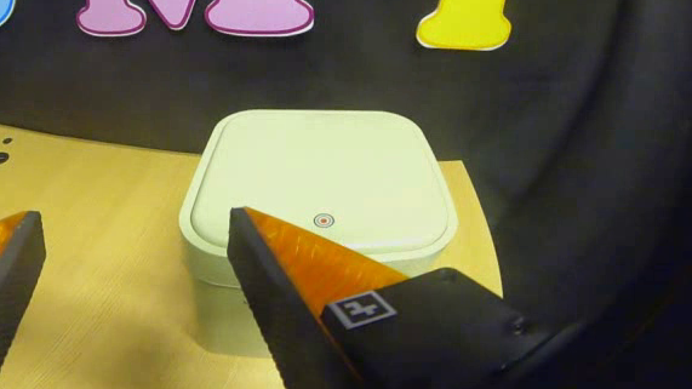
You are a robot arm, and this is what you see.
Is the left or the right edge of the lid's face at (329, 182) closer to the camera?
left

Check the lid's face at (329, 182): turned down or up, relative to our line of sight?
up

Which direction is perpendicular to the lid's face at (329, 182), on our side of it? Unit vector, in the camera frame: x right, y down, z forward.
[0.15, -0.72, -0.68]

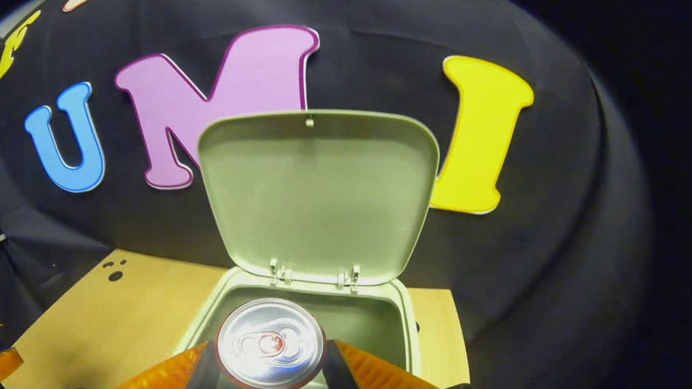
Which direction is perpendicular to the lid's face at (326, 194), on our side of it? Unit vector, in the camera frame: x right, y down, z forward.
[-0.04, 0.52, -0.86]

